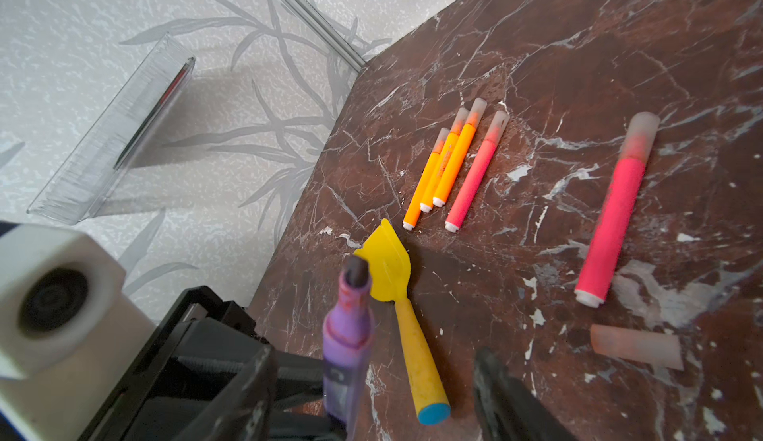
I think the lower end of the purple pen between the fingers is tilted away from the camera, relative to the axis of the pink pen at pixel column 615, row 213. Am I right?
yes

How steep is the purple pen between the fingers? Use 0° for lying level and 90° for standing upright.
33 deg

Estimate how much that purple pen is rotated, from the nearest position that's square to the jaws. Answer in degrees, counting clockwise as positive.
7

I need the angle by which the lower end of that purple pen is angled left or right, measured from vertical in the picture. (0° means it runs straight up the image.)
7 deg left

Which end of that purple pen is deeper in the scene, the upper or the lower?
the lower end

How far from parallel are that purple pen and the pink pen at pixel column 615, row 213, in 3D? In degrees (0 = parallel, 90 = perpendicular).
40 deg

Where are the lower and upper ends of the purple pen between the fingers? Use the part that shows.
column 336, row 438 and column 358, row 255

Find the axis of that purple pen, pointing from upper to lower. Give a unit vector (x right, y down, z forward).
x=-0.14, y=0.86, z=0.50

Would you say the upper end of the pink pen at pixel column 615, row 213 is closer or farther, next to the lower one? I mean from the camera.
farther

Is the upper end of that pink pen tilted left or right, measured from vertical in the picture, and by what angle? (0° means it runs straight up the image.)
17 deg right

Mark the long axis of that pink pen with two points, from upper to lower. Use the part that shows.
column 646, row 112 and column 587, row 305

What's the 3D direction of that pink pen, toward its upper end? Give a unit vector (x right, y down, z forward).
x=0.43, y=-0.89, z=0.12

